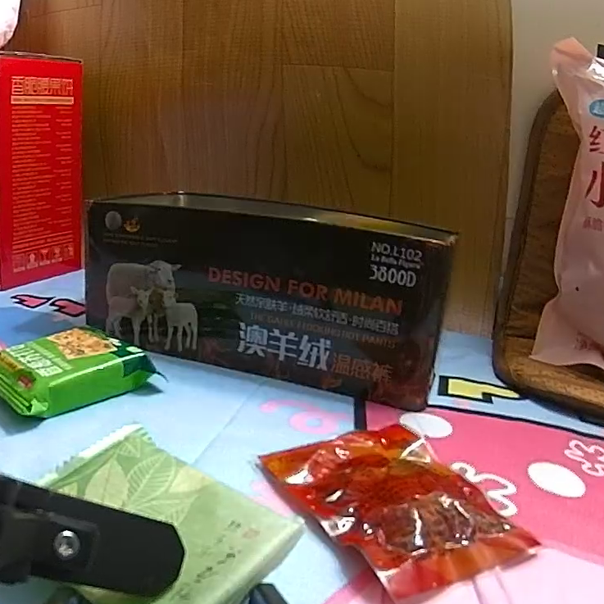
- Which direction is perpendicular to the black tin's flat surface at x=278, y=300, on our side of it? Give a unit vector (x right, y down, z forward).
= (-0.28, 0.19, -0.94)
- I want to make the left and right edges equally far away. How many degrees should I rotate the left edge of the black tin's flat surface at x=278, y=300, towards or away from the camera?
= Turn it towards the camera by 19°.
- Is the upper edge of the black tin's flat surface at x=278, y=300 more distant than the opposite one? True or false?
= False.
